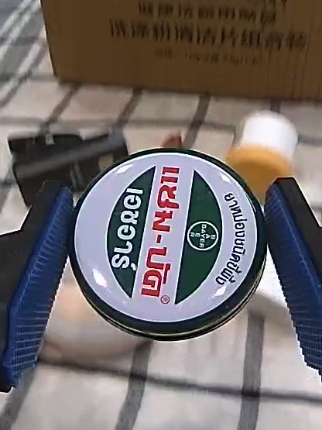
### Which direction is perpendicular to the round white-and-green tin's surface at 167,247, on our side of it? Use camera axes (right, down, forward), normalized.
[-0.08, -0.36, -0.93]

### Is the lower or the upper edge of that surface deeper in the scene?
Upper

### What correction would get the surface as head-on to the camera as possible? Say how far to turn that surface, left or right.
Turn it right by 4°

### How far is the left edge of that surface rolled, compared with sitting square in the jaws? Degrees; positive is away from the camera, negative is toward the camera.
4

